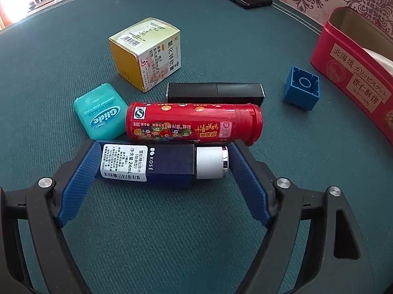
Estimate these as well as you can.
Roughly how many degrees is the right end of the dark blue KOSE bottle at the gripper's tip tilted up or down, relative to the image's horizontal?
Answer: Down by 3°.
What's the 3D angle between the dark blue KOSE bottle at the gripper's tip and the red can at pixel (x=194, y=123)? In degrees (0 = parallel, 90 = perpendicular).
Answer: 2°.
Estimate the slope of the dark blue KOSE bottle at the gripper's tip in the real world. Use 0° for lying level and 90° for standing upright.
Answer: 1°.
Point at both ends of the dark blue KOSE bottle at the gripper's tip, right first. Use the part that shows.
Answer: (x=228, y=165) and (x=95, y=159)
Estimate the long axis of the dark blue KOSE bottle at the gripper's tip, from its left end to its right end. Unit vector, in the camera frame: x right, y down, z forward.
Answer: [1.00, 0.01, 0.05]
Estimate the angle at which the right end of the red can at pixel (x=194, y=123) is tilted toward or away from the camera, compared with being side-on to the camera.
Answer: Away from the camera by 5°.
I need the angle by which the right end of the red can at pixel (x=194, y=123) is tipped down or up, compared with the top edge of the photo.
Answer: 0°.
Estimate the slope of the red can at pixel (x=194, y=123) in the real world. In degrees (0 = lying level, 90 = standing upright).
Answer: 0°.
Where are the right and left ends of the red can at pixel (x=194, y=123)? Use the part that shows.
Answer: (x=262, y=121) and (x=125, y=122)
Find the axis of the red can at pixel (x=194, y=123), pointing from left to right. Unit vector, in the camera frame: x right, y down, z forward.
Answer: [1.00, 0.00, 0.09]
